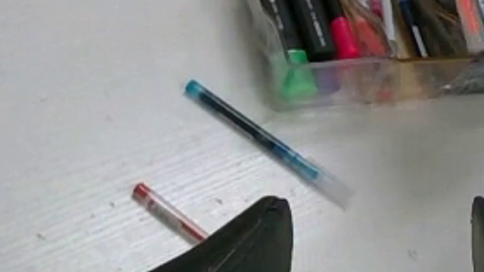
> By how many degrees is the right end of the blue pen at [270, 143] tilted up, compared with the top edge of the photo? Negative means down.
-35
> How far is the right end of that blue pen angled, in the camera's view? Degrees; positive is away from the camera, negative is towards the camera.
-2
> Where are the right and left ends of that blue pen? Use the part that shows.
[350, 200] and [187, 84]
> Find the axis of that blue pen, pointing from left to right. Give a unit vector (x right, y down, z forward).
[0.81, 0.59, -0.08]
